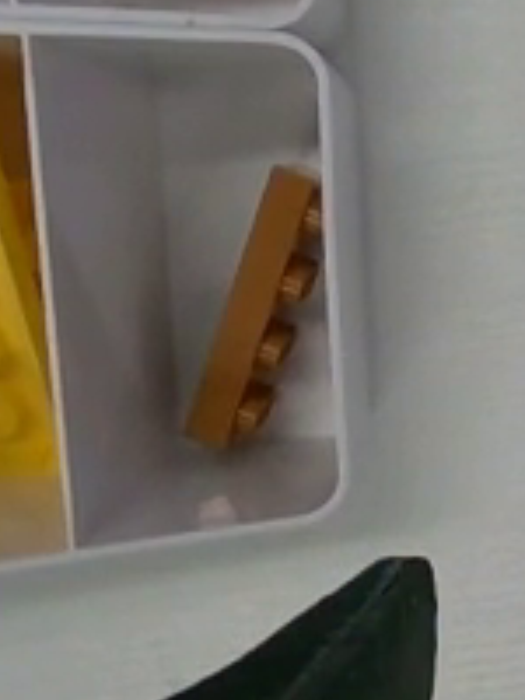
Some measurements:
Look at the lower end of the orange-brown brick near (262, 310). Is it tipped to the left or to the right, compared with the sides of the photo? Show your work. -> Ends: lower (217, 450); upper (308, 170)
Result: To the left
